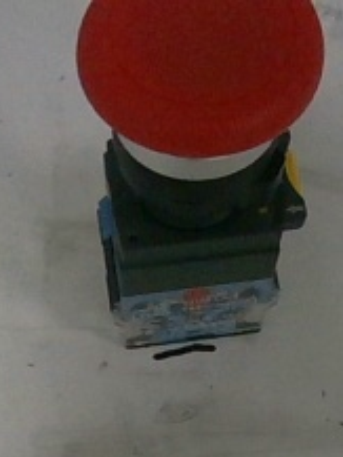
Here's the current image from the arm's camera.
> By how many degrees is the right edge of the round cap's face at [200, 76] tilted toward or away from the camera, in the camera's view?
Away by 6 degrees.
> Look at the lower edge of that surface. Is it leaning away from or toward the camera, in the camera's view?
Toward.
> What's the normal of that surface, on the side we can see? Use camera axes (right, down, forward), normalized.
[0.06, -0.47, -0.88]
